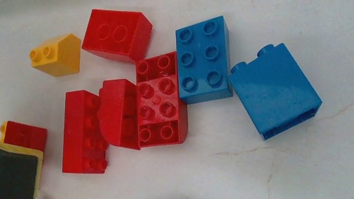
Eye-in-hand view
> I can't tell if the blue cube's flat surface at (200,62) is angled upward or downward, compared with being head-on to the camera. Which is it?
Up
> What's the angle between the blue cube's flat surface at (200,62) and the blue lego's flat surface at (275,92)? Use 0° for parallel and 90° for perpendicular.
1 deg
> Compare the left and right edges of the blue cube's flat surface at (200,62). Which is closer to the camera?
Right
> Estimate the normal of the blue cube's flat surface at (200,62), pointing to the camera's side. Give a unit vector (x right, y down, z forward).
(-0.35, -0.25, -0.90)
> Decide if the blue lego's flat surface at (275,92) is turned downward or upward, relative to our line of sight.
Up
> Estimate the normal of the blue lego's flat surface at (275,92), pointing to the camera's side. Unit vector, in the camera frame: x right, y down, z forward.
(-0.34, -0.25, -0.91)
